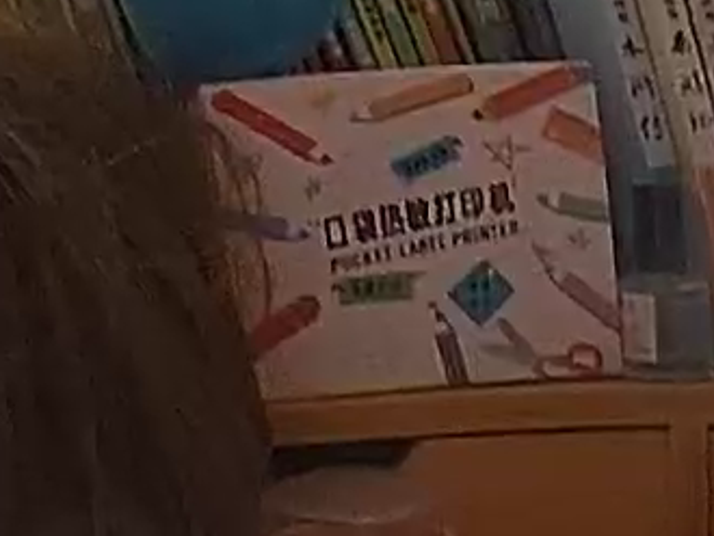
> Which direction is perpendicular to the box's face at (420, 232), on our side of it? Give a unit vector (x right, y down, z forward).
(0.18, 0.00, -0.98)
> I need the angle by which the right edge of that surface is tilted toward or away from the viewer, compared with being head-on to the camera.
13° away from the viewer
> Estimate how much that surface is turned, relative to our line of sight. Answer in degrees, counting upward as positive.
1
